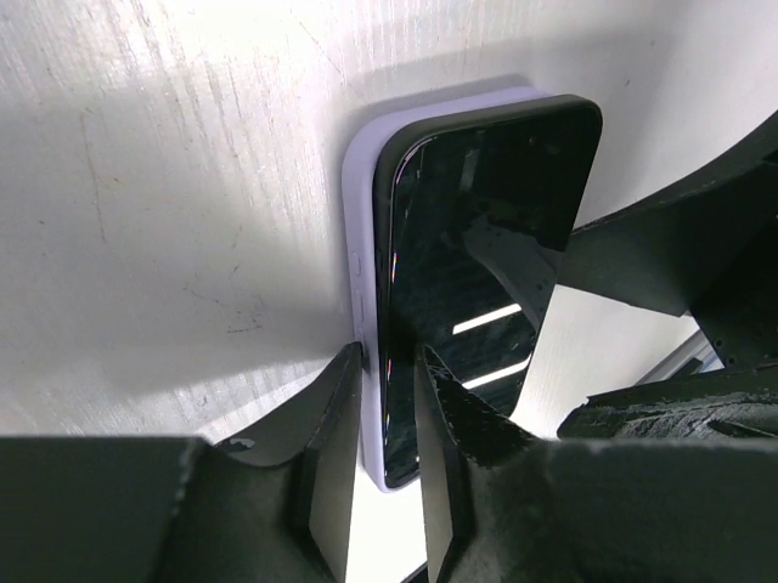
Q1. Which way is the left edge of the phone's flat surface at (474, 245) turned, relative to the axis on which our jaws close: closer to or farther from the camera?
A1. closer

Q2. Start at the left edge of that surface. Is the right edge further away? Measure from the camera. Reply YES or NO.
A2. YES

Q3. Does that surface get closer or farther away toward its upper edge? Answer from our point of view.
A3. closer

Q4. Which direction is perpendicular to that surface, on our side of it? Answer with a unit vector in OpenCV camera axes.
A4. (0.50, 0.54, -0.67)

